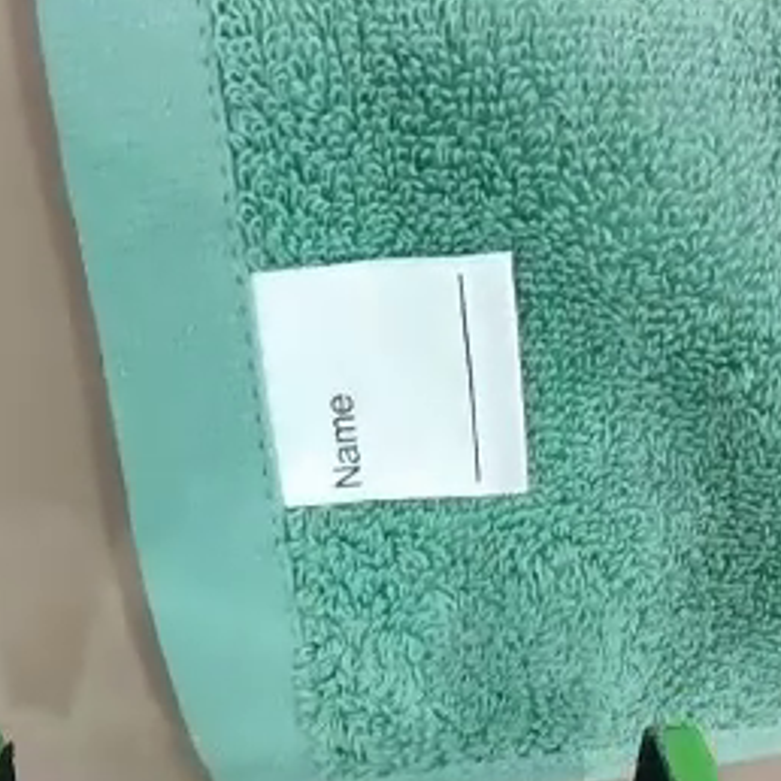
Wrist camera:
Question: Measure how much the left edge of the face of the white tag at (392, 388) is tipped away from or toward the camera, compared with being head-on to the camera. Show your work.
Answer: Normal (right, down, forward): x=0.06, y=0.36, z=-0.93
Result: 4° toward the camera.

